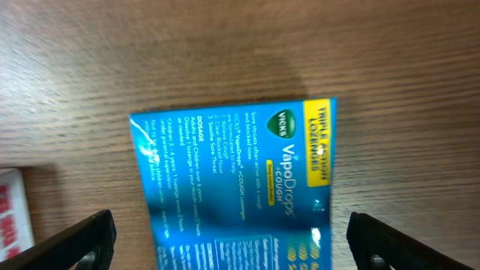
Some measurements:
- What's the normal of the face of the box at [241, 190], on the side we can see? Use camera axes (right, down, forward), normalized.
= (0.02, 0.17, -0.99)
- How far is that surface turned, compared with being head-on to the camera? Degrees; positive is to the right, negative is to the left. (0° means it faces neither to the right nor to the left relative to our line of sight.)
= 1
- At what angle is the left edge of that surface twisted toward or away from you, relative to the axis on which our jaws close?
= 1 deg toward.
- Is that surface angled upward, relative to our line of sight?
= No.
